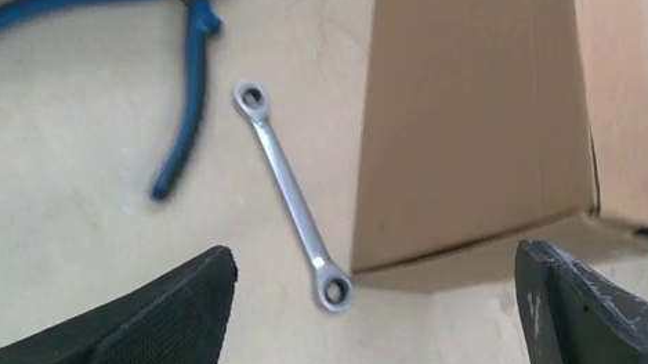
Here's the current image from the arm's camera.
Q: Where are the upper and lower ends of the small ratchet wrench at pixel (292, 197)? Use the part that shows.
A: (242, 82) and (342, 311)
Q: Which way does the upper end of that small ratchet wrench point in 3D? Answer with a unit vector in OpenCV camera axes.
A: (-0.40, -0.91, 0.07)
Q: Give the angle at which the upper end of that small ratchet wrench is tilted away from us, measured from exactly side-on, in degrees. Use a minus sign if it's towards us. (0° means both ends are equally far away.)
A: 4
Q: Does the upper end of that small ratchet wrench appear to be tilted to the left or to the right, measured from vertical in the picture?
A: To the left.
